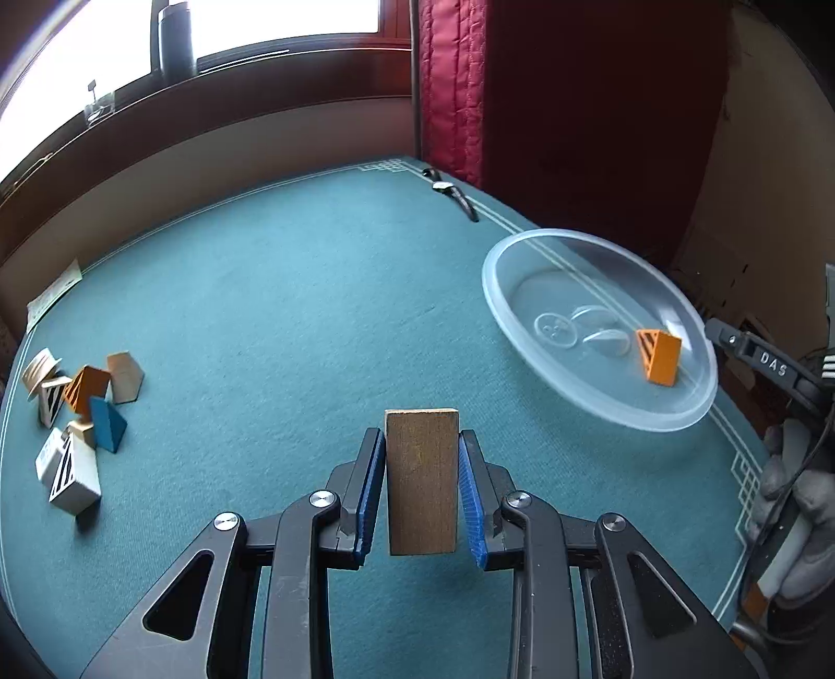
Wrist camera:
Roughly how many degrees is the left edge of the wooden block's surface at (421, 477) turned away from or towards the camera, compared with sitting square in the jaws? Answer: 0°
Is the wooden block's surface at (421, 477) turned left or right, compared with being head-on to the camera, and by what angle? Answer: 2° right
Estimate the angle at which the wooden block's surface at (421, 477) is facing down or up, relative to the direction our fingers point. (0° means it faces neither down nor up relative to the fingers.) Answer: 32° up
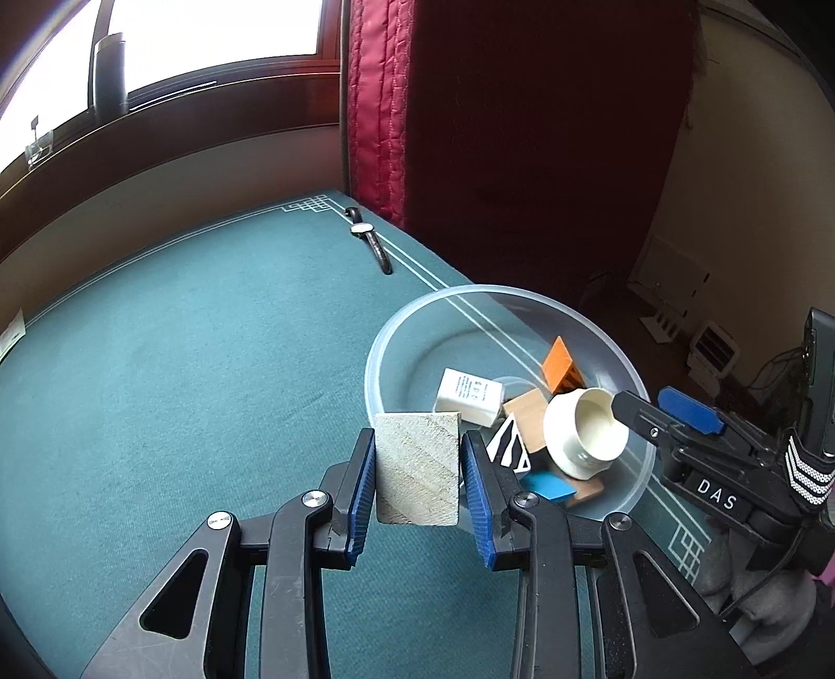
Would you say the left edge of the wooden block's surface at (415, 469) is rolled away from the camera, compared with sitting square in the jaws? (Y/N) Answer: Y
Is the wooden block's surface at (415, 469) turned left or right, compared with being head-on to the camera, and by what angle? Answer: 8° left
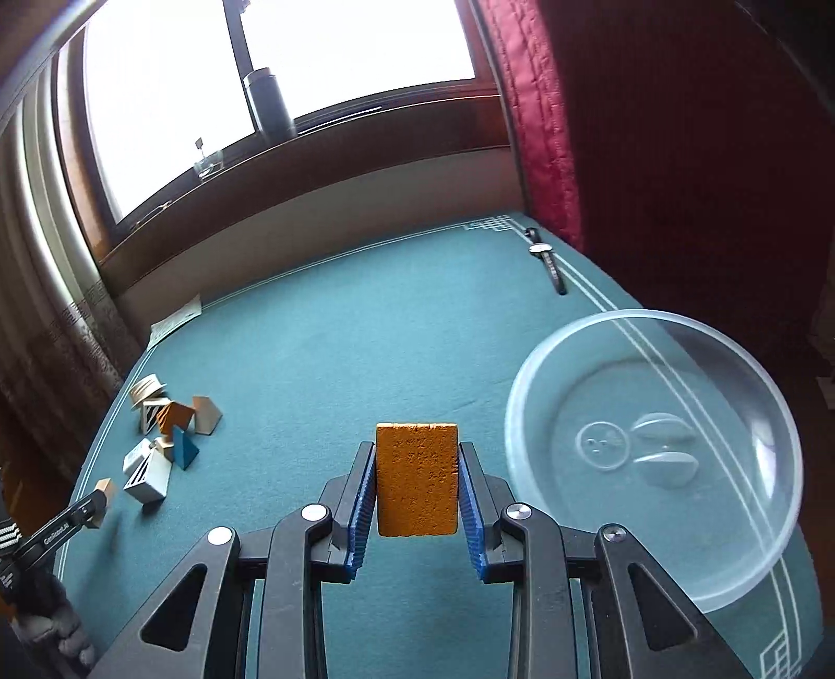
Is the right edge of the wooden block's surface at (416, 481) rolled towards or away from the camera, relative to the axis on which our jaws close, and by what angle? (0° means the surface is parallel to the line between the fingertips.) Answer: 1° away from the camera
